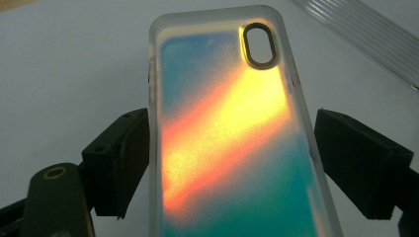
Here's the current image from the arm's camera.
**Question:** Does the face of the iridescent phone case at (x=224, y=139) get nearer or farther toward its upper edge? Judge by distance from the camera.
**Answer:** farther

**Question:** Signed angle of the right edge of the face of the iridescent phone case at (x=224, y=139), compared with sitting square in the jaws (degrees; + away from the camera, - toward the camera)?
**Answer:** -2

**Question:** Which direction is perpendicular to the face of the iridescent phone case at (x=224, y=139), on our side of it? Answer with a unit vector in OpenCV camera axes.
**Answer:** x=-0.03, y=-0.34, z=-0.94

